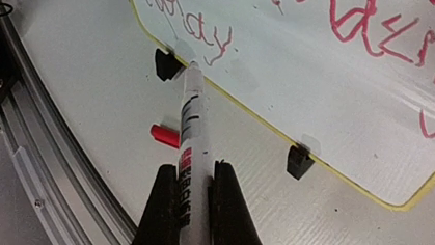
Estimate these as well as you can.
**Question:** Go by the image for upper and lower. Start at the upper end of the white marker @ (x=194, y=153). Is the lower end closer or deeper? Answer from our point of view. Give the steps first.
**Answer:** Ends: lower (x=193, y=244); upper (x=195, y=62)
Axis, upper to lower (right, down, forward): x=0.05, y=0.57, z=-0.82
Result: Closer

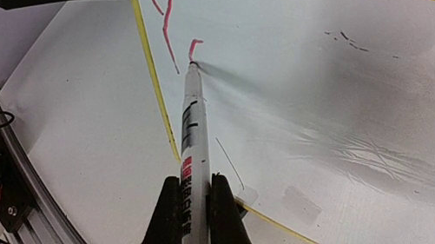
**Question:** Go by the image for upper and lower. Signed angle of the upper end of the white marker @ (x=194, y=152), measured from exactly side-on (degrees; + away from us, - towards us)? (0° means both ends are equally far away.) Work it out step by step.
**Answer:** Ends: upper (x=192, y=62); lower (x=196, y=243)
Axis, lower to upper (right, down, forward): x=-0.07, y=-0.68, z=0.73
Result: 47

